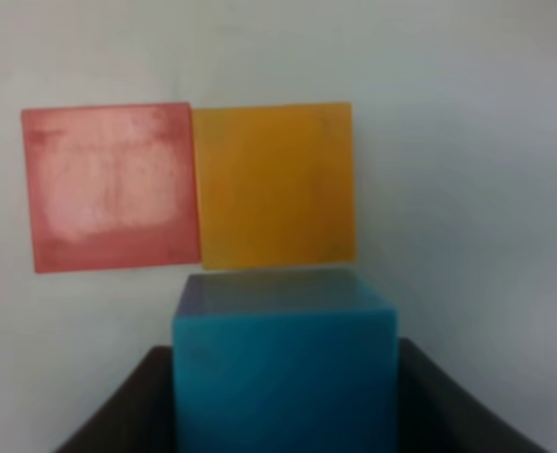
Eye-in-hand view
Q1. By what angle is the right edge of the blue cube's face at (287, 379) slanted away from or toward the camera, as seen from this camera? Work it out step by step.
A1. Normal (right, down, forward): [0.10, 0.08, -0.99]
Result: 7° away

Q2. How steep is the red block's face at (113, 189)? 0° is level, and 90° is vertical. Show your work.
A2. Normal (right, down, forward): [0.09, 0.03, -1.00]
Up: [0.12, 0.04, -0.99]
Result: 2°

